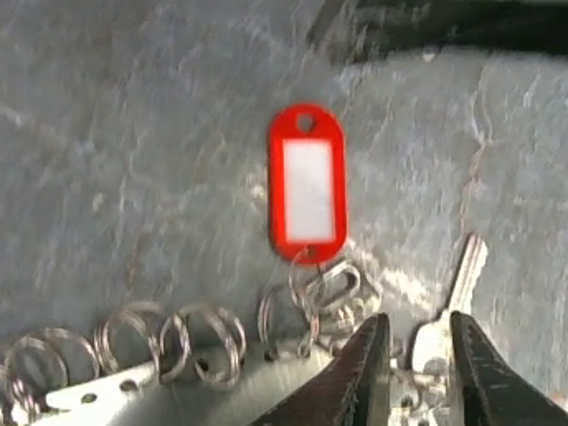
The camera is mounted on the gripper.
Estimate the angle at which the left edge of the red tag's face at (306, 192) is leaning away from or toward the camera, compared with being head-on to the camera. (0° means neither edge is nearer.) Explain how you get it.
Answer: Normal (right, down, forward): x=0.16, y=-0.11, z=-0.98
Result: 11° toward.
